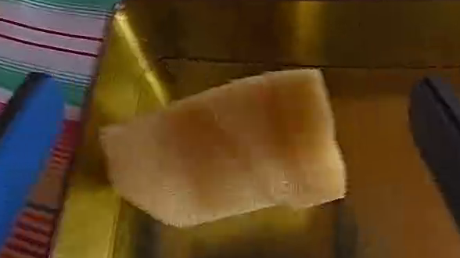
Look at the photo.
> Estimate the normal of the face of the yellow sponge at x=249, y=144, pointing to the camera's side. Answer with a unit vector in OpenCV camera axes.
x=-0.08, y=0.06, z=-0.99
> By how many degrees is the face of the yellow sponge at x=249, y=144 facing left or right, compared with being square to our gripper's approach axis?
6 degrees left.
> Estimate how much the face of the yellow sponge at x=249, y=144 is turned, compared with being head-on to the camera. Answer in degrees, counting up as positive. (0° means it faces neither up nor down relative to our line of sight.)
-5
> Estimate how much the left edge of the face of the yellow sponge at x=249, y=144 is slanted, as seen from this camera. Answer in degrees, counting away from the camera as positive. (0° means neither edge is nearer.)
2
